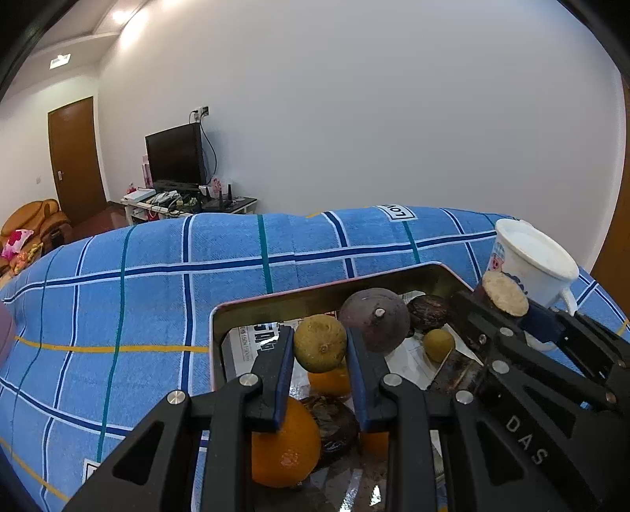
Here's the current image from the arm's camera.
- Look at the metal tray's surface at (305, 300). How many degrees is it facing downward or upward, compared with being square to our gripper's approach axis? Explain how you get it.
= Normal (right, down, forward): (0.31, 0.62, -0.72)
Fingers: (0.00, -0.20, 0.98)
Result: down by 29°
